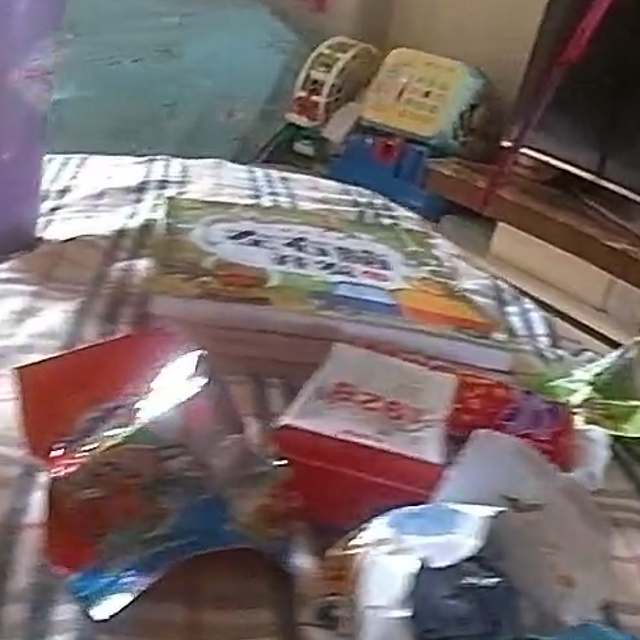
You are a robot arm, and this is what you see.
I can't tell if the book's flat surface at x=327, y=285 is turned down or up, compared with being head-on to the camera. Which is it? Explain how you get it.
Normal (right, down, forward): (0.23, -0.90, -0.37)
Result: up
